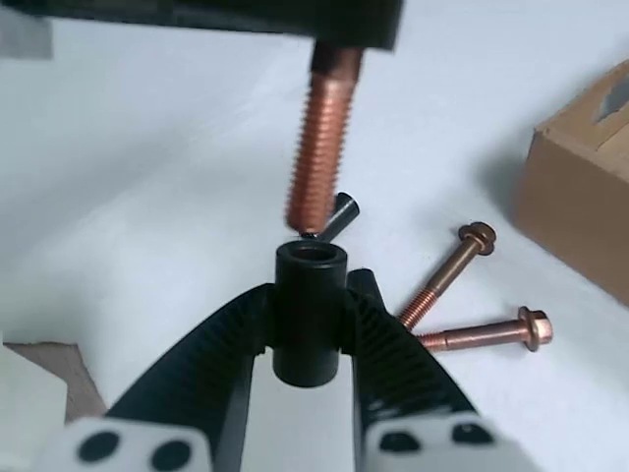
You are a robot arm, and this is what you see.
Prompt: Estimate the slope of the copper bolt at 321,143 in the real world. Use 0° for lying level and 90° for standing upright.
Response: 45°.

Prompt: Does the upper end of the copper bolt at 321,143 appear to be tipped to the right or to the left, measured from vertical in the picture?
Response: To the right.

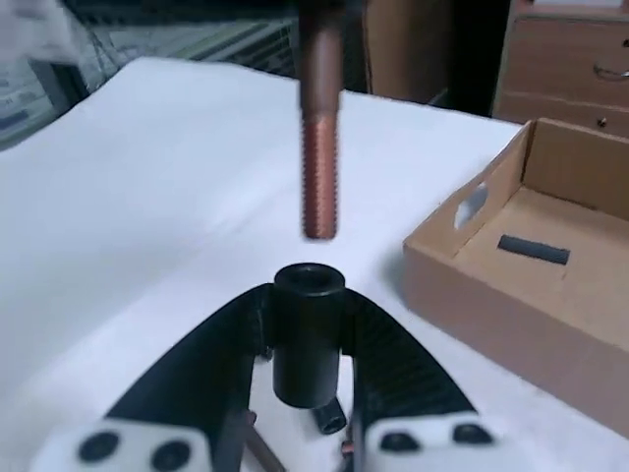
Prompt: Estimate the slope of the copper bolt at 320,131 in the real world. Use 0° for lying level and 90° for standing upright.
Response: 70°.

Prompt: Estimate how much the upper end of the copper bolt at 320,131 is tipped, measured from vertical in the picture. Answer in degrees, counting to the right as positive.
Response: 0

